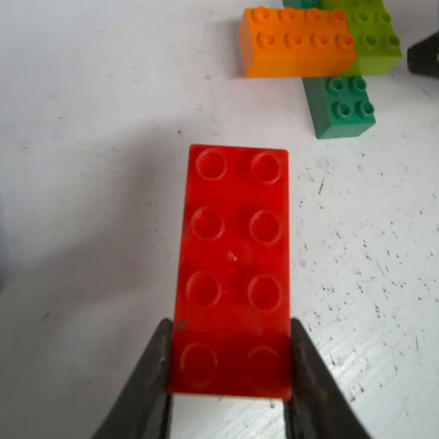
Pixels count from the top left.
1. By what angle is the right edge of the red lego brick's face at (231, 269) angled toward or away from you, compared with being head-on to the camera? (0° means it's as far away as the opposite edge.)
2° away from me
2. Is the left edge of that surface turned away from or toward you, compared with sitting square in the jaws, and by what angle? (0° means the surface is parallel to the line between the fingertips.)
2° toward me
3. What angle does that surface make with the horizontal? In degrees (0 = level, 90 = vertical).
10°
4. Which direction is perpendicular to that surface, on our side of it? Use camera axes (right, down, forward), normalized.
[0.00, -0.13, -0.99]
